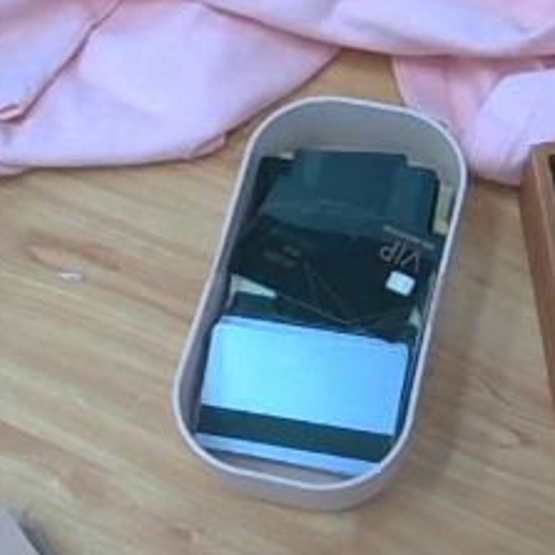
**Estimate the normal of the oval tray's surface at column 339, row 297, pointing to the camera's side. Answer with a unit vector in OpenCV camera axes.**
[-0.08, -0.45, -0.89]

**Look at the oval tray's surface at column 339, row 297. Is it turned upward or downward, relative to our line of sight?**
Upward

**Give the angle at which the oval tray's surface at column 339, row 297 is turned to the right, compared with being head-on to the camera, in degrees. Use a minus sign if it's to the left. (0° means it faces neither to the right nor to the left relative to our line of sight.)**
-2

